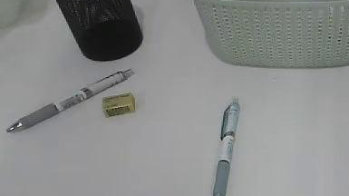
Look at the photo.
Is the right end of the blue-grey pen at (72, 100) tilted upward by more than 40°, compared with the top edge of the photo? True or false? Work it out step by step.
Ends: right (132, 70); left (7, 132)
Result: False
